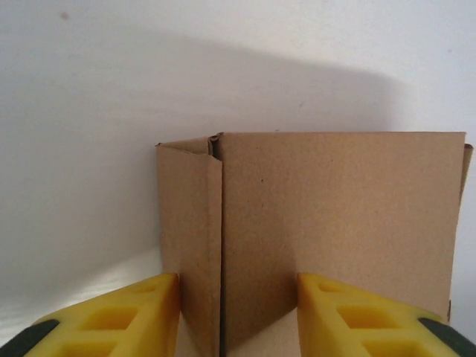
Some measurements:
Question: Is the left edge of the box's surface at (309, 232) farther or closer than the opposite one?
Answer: Closer

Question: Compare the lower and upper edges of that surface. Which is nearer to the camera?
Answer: Upper

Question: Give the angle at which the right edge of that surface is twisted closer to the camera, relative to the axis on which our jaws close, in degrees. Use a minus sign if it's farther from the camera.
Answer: -31

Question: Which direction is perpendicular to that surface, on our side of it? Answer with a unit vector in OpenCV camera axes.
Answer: [0.51, 0.13, -0.85]

